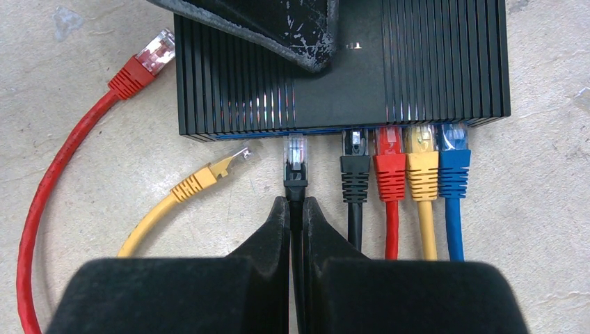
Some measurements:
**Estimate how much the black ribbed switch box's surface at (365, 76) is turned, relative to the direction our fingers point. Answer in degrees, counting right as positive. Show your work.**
Normal (right, down, forward): (-0.08, 0.02, -1.00)
Fingers: (0.01, -0.72, 0.70)
Result: -5

